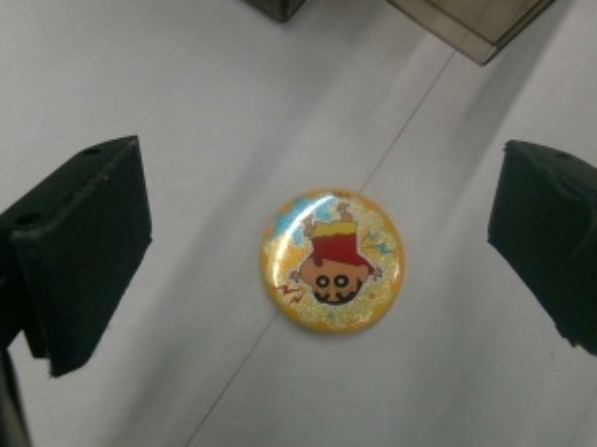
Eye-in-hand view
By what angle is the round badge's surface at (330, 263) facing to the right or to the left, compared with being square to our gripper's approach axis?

3° to the right.

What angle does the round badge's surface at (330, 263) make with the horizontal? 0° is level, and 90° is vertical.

1°.

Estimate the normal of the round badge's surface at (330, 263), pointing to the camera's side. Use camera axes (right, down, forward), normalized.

[0.06, -0.20, -0.98]

